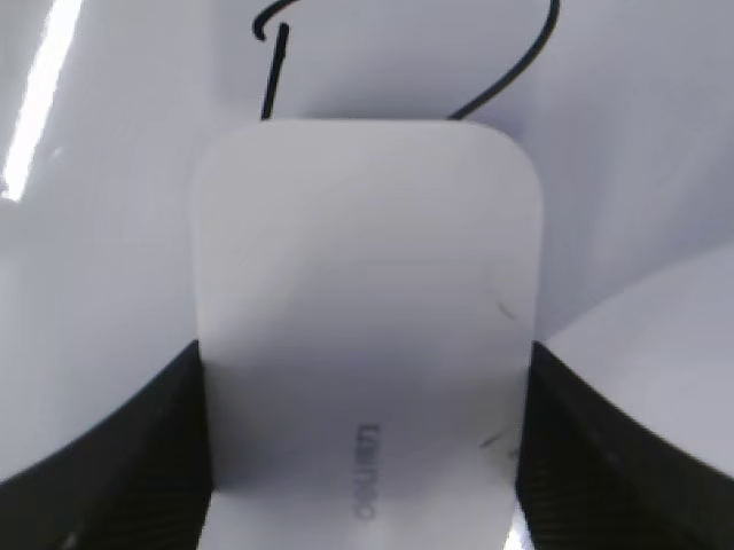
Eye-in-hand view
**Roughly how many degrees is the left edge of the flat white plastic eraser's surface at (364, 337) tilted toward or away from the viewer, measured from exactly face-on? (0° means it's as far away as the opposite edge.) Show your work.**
Normal (right, down, forward): [0.02, 0.29, -0.96]
Result: 1 degree toward the viewer

